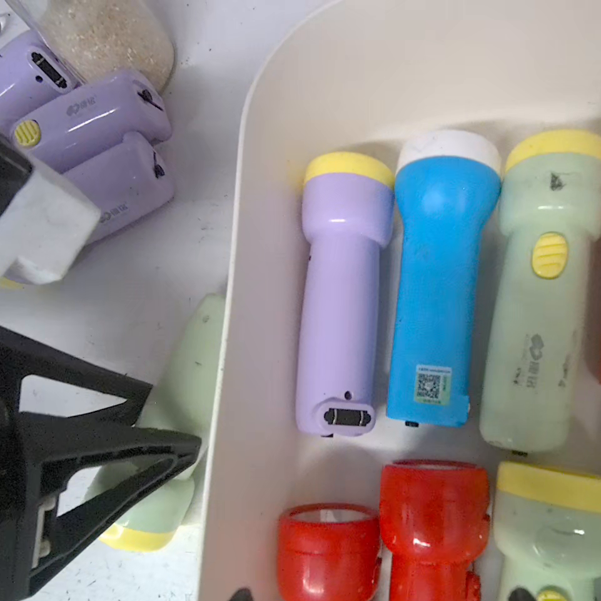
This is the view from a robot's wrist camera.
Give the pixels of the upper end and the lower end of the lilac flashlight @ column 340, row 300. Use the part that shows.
column 350, row 152 and column 331, row 436

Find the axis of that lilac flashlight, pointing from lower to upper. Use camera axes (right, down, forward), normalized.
(0.09, -0.97, 0.21)

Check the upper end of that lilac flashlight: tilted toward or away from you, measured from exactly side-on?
away from me

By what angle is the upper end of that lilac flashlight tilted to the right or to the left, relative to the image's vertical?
4 deg to the right

